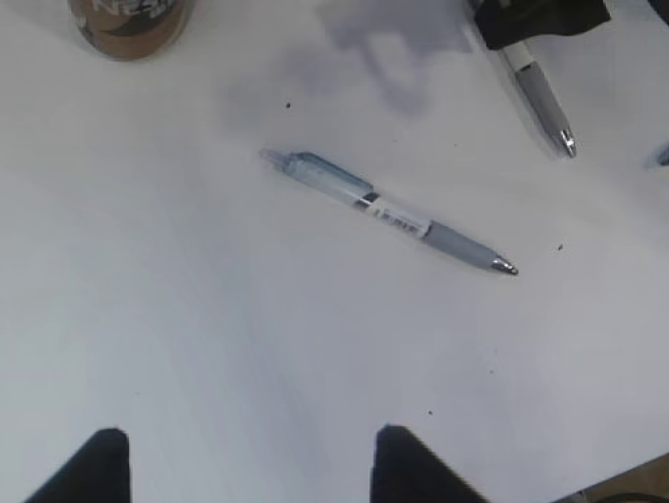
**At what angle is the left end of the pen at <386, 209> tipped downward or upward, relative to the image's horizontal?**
28 deg upward.

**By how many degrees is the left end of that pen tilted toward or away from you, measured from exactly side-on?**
9 deg toward me.

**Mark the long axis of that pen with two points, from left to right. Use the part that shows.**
<264, 145> and <515, 276>

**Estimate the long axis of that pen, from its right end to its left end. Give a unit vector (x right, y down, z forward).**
[-0.88, -0.46, -0.12]

